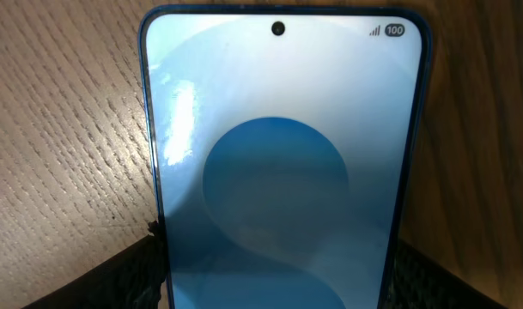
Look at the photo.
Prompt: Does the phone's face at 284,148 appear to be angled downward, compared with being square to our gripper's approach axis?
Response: no

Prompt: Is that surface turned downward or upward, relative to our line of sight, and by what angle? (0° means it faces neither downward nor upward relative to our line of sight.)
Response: downward by 15°

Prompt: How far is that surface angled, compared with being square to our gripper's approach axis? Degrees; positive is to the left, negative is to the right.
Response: 3

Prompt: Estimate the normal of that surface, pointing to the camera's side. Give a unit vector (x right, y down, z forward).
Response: [-0.11, 0.28, -0.95]

